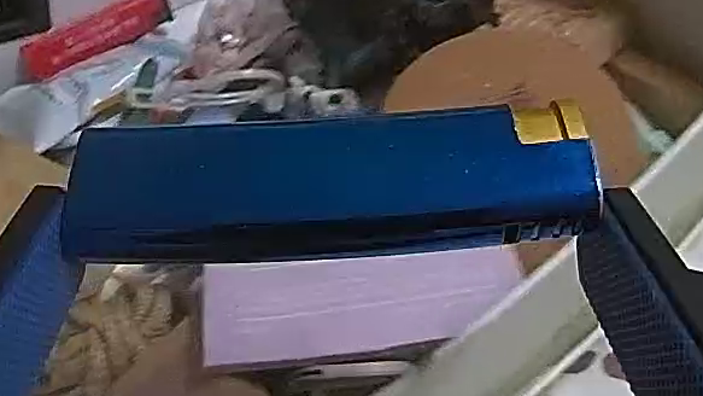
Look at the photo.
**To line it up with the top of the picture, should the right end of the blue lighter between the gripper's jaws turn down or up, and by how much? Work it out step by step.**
Ends: right (600, 165); left (58, 201)
Result: turn it 4 deg down

